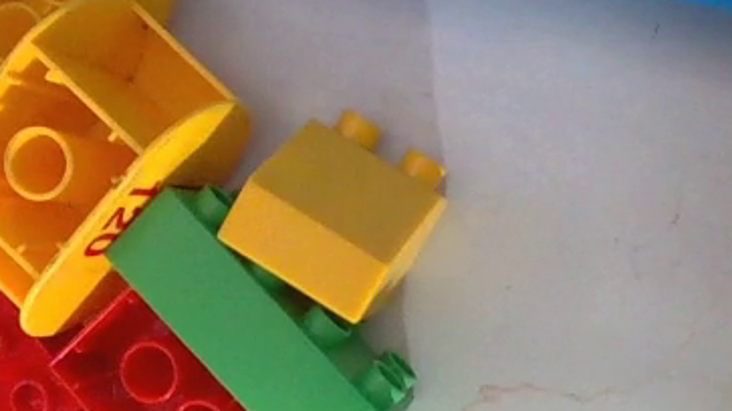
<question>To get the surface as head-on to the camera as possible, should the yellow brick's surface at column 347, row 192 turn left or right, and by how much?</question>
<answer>turn it 14 degrees left</answer>
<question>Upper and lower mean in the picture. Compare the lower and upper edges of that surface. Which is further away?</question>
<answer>the upper edge</answer>
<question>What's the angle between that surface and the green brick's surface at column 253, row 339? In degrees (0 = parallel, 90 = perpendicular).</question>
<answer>41 degrees</answer>
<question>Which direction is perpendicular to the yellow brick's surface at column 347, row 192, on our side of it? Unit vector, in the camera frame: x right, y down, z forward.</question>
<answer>[0.21, -0.58, -0.79]</answer>
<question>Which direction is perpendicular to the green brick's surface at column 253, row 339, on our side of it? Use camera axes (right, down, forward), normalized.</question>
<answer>[-0.19, -0.04, -0.98]</answer>
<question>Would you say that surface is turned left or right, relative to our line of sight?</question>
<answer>left</answer>
